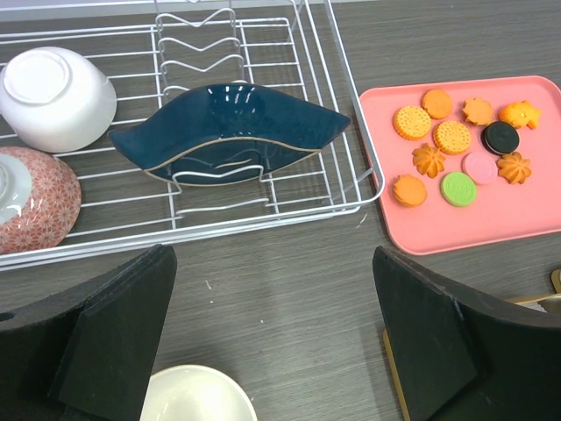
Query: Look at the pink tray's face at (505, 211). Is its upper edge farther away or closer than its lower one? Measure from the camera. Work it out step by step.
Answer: Normal (right, down, forward): x=0.11, y=-0.29, z=-0.95
Result: Farther away
